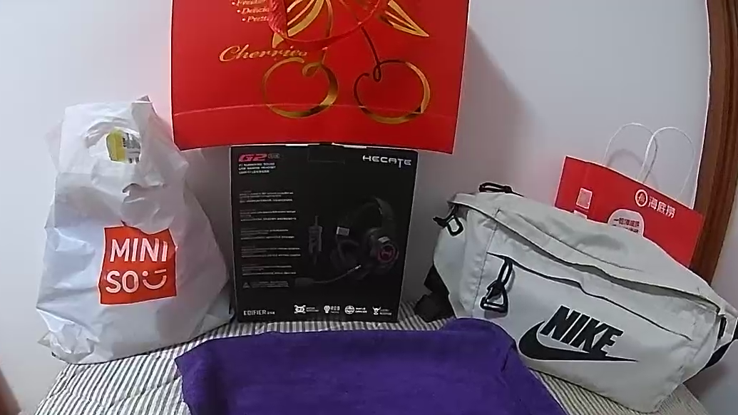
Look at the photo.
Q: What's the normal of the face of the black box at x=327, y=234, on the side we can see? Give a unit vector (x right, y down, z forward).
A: x=0.15, y=0.19, z=-0.97
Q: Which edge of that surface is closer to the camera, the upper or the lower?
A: Upper.
